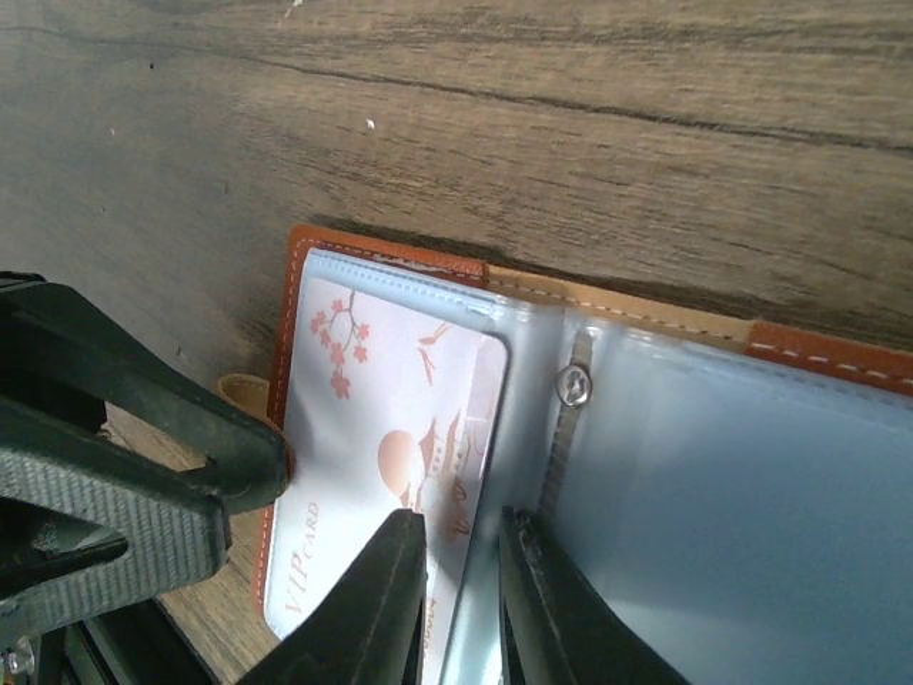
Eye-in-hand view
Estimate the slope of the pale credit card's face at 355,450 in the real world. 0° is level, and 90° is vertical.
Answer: 4°.
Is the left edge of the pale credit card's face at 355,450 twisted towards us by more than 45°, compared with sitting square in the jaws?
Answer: No.
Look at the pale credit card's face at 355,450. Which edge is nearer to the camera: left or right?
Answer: Right.
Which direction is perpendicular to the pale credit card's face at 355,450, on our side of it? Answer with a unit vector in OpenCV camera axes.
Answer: x=-0.55, y=0.06, z=-0.83
